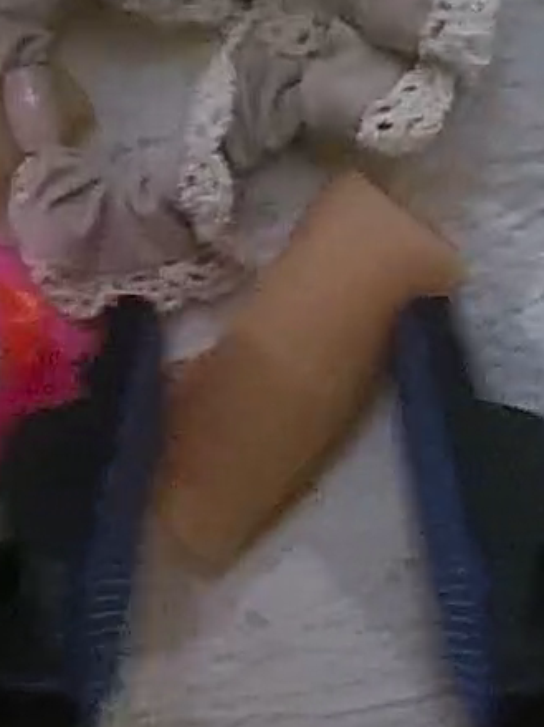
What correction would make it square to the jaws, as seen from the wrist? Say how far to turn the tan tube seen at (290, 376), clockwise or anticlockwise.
turn it 28 degrees anticlockwise
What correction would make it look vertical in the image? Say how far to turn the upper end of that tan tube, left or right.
turn it 29 degrees left
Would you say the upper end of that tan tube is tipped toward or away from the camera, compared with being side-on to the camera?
toward
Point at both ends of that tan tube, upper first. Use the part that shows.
(391, 191) and (185, 558)
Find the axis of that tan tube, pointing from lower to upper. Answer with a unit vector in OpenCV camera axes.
(0.46, -0.85, -0.26)
